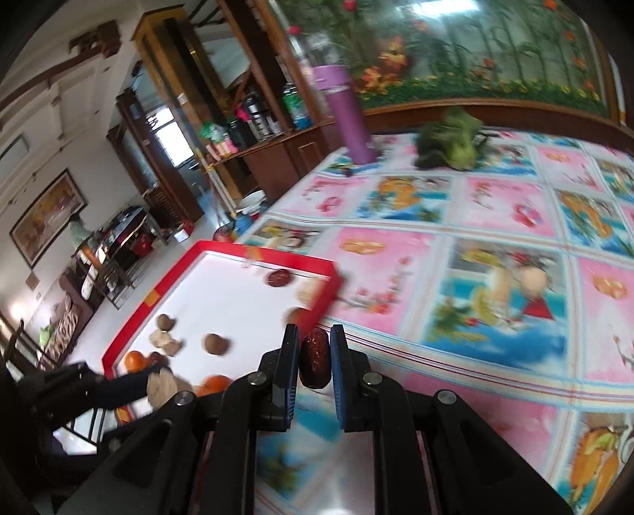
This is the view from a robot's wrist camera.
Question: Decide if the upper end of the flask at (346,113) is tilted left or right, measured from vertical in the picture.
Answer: Left

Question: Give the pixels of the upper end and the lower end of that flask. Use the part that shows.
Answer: (325,63) and (365,164)

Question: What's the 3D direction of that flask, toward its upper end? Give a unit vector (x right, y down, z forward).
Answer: (-0.37, -0.72, -0.59)

